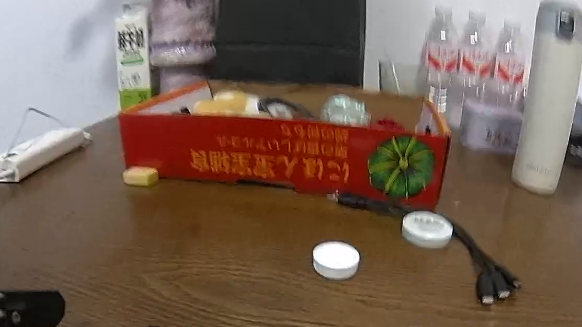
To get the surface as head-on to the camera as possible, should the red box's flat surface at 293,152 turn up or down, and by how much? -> turn it 20 deg up
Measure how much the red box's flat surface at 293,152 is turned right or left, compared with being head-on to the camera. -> 14 deg left
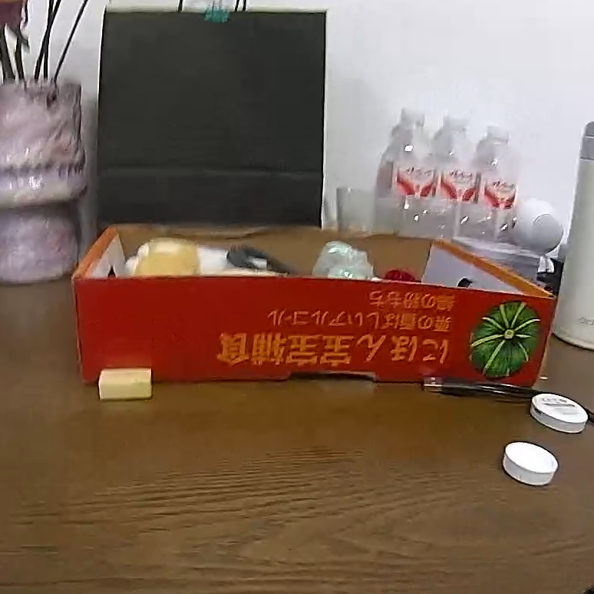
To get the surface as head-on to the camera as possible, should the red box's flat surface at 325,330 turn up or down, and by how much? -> turn it 22 deg up
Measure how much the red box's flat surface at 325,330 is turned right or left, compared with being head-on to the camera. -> 14 deg right
